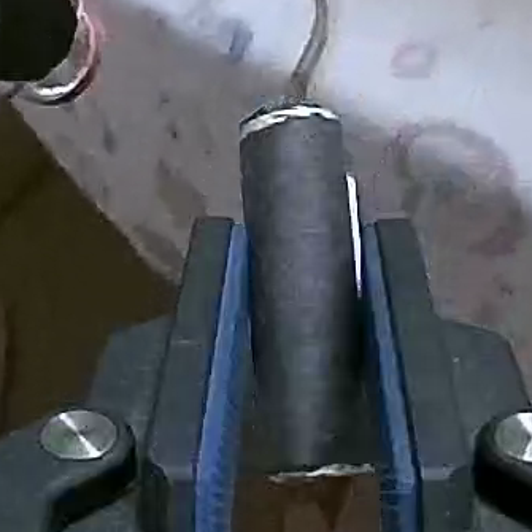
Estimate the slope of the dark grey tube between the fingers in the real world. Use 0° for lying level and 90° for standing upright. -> 7 degrees.
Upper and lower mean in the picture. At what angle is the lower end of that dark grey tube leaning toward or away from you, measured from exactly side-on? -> 16 degrees toward me.
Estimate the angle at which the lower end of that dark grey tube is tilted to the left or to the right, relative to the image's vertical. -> 3 degrees to the right.
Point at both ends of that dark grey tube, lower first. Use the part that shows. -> (316, 477) and (294, 103)
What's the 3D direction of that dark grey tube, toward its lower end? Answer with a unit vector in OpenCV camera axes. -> x=0.04, y=0.96, z=-0.29
